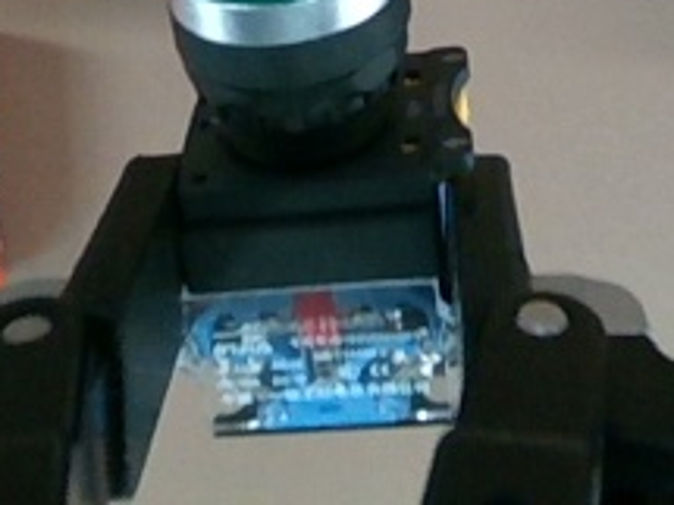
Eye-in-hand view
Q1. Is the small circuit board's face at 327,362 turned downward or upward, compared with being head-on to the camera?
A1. Downward.

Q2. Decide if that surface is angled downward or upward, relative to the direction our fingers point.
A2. Downward.

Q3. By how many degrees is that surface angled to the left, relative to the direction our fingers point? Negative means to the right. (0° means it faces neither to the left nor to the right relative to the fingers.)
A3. 0

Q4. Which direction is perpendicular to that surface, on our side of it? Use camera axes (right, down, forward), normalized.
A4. (-0.04, 0.66, -0.75)

